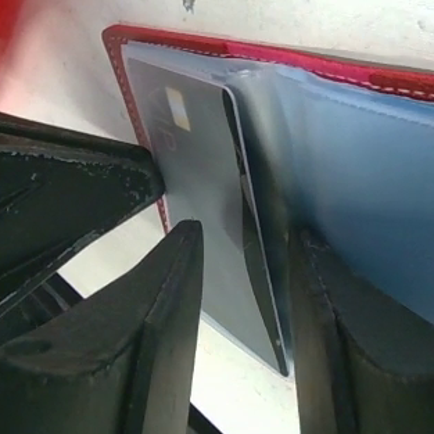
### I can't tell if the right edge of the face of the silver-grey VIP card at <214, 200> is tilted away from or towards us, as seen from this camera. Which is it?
towards

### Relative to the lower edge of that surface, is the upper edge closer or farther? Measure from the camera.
closer

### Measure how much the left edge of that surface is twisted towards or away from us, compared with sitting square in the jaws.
away by 49°

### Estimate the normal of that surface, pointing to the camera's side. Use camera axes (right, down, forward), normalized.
[-0.78, 0.46, -0.42]

